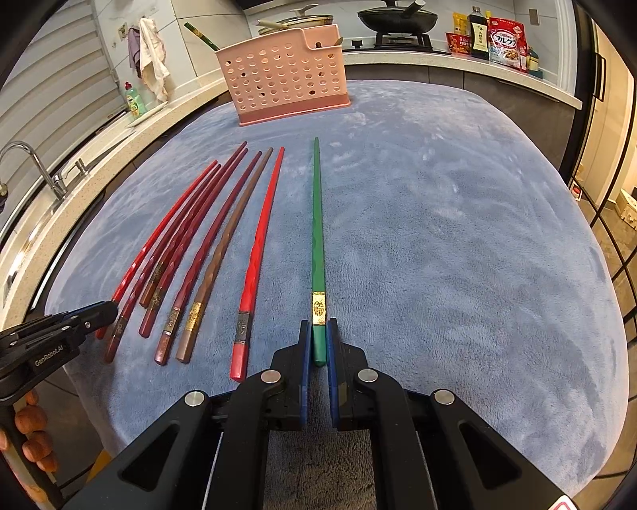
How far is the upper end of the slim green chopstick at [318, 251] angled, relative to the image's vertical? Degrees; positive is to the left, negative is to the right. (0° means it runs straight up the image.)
1
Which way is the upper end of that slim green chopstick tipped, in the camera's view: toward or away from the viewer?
away
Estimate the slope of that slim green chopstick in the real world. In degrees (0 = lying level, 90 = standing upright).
1 degree
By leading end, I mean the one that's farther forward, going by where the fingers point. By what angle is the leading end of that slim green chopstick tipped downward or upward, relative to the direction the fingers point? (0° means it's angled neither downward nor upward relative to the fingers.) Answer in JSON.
{"direction": "up", "degrees": 39}
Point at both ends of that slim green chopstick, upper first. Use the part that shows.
[316, 137] and [319, 366]
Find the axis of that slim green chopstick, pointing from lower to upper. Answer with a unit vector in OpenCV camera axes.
[-0.01, -0.77, 0.64]
